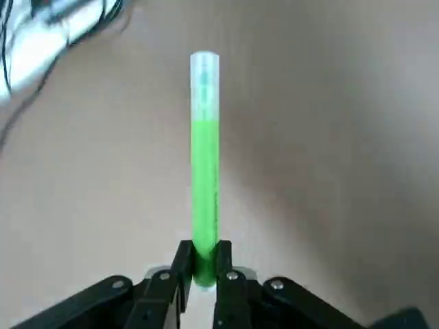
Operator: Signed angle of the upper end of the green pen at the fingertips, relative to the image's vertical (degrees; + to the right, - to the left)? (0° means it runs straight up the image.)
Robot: 0
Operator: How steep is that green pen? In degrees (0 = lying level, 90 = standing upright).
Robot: 1 deg
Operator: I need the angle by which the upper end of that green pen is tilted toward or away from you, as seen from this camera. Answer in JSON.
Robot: {"direction": "toward", "degrees": 3}
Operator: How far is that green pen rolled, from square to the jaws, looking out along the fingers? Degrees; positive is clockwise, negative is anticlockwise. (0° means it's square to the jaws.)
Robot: 0
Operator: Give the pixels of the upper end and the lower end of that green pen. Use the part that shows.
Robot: [205, 51] and [206, 286]
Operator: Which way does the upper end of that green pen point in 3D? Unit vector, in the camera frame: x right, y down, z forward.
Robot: (0.00, -1.00, -0.03)
